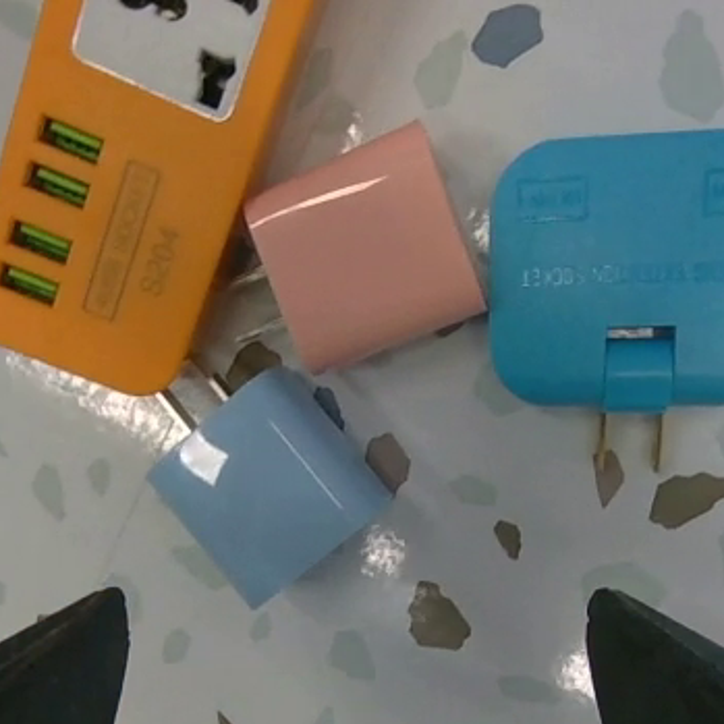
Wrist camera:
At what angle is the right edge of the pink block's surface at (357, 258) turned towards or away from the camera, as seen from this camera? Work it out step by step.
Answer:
Normal (right, down, forward): x=-0.17, y=0.01, z=-0.99
Result: Towards by 10 degrees.
